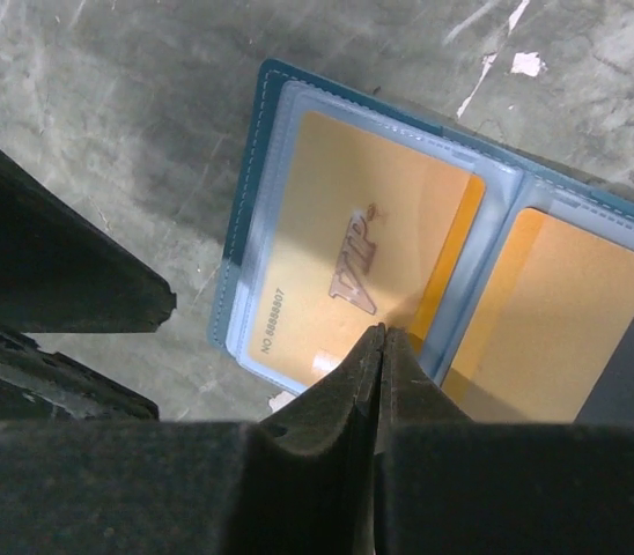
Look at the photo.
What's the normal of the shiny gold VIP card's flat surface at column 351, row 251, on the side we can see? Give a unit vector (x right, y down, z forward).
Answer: x=-0.46, y=0.30, z=-0.84
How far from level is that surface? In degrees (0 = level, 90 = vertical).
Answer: 5°
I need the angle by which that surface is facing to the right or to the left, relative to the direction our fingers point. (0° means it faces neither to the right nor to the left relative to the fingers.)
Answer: 21° to the left
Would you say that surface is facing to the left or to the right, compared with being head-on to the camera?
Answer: to the left
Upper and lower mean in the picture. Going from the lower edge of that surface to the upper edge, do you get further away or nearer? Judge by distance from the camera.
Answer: nearer
